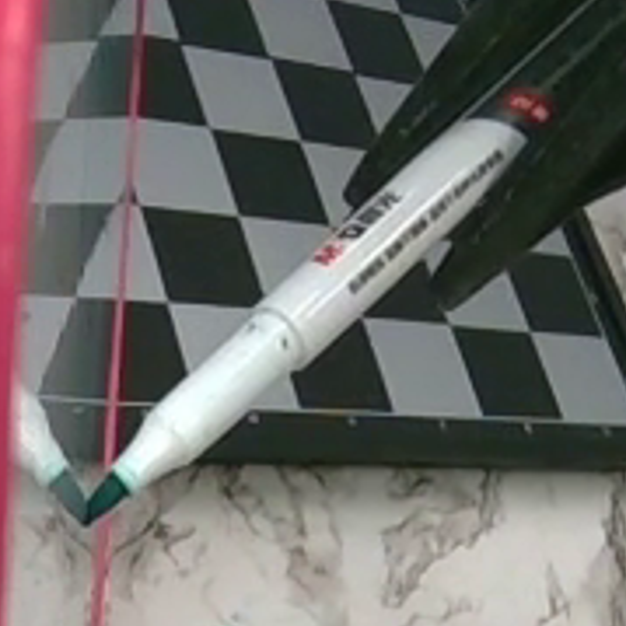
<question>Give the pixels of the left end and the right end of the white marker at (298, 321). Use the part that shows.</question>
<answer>(85, 519) and (539, 98)</answer>
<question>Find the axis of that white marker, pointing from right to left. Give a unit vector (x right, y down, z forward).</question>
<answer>(-0.65, 0.58, -0.49)</answer>
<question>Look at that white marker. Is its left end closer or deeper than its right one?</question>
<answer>Closer.</answer>
